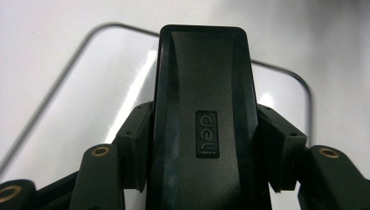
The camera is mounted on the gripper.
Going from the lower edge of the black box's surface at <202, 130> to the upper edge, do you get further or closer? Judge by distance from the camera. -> Further.
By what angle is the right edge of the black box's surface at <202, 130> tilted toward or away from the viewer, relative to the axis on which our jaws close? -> Away by 3°.
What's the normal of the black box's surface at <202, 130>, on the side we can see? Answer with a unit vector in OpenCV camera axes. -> x=0.05, y=-0.40, z=-0.91
